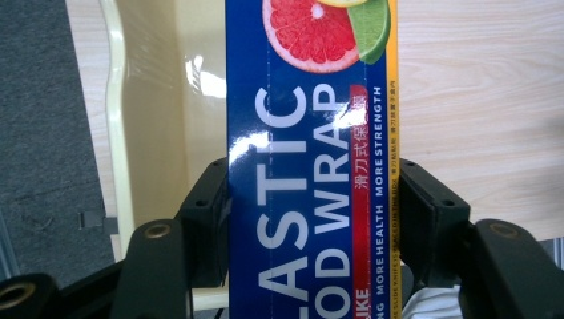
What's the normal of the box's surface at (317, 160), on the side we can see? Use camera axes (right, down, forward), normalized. [0.04, -0.01, -1.00]
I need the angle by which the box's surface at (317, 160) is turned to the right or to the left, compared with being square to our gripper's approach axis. right by 2 degrees
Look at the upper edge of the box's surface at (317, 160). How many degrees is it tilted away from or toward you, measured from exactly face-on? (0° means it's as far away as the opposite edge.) away by 1 degree
